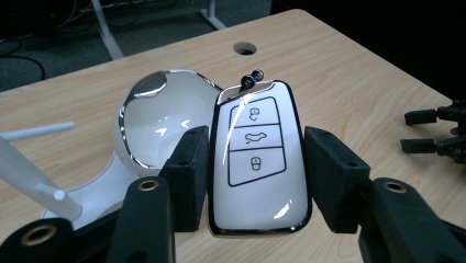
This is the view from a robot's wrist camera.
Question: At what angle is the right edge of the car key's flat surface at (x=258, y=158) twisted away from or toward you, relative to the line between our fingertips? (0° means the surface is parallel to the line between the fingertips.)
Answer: 4° toward me

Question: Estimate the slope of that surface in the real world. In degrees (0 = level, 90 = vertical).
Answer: 10°

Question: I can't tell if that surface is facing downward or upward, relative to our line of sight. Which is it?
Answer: upward

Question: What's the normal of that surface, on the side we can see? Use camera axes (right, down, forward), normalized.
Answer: (-0.07, -0.53, -0.84)

